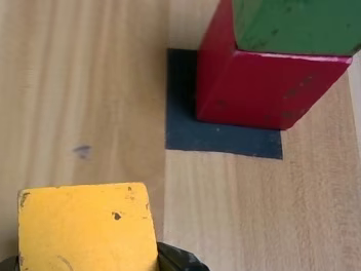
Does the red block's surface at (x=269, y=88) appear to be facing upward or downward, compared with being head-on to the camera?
Downward.

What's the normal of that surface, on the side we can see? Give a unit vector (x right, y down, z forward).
[-0.01, 0.78, -0.62]

